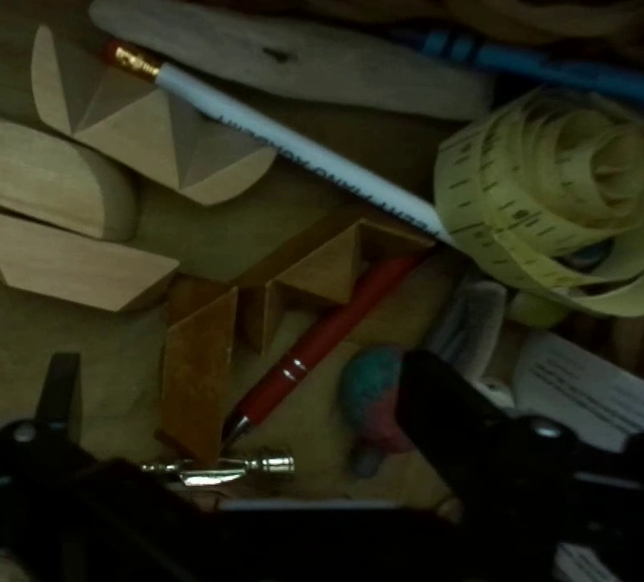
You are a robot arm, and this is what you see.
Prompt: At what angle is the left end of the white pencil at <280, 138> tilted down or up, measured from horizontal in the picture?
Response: 29° up

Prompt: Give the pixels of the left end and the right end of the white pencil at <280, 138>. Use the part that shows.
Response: <110, 44> and <459, 238>

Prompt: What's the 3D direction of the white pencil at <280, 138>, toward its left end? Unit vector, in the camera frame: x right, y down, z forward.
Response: [-0.83, -0.49, -0.27]

